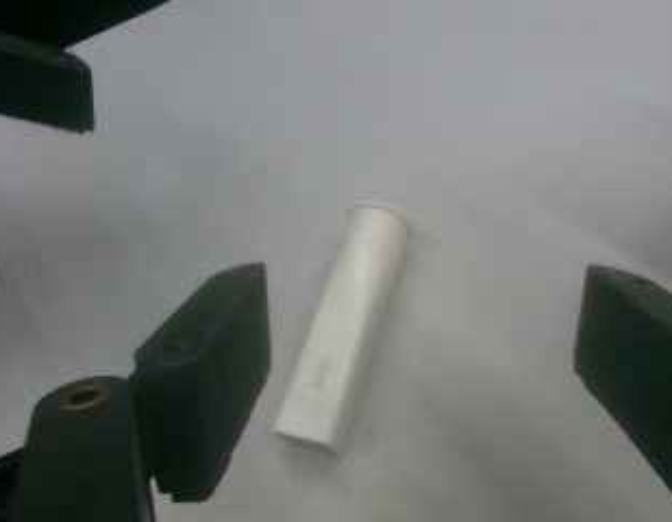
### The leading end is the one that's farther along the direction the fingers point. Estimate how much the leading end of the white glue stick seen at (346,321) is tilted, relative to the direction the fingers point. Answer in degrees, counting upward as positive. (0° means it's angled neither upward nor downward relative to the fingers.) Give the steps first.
Ends: upper (386,206); lower (305,444)
Axis, lower to upper (right, down, forward): (0.31, -0.82, 0.48)
Fingers: (0.08, -0.31, 0.95)
Result: 41

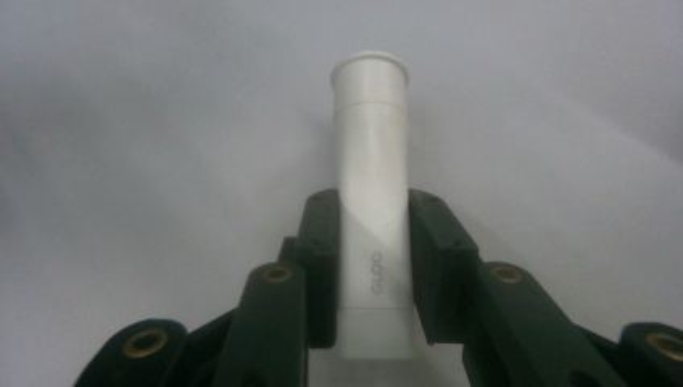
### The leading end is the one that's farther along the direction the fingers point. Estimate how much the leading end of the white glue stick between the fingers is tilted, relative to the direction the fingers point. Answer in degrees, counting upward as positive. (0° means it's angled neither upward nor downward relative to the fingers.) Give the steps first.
Ends: upper (365,52); lower (381,358)
Axis, lower to upper (right, down, forward): (-0.04, -0.99, 0.17)
Fingers: (-0.01, -0.31, 0.95)
Result: 62

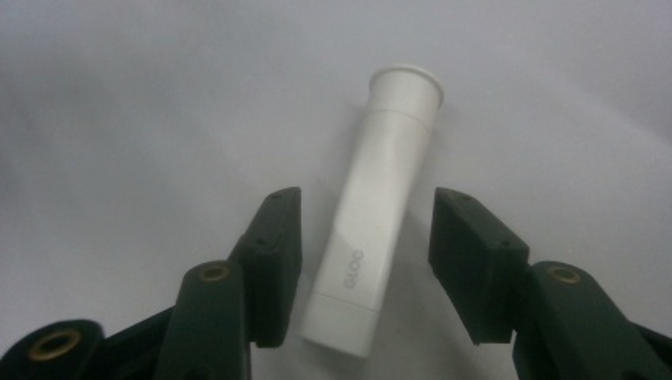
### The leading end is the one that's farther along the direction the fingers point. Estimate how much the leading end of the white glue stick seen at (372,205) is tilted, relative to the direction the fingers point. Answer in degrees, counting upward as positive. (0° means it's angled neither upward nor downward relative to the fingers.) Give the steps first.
Ends: upper (413,66); lower (329,346)
Axis, lower to upper (right, down, forward): (0.31, -0.89, 0.35)
Fingers: (-0.01, -0.31, 0.95)
Result: 51

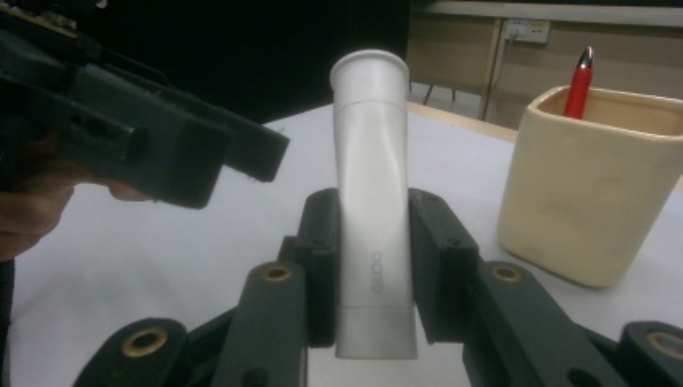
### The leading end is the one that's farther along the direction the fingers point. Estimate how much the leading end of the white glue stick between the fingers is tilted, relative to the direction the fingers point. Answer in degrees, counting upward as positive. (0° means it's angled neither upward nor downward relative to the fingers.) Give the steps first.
Ends: upper (369,51); lower (377,358)
Axis, lower to upper (right, down, forward): (0.00, -0.96, 0.27)
Fingers: (-0.01, -0.31, 0.95)
Result: 56

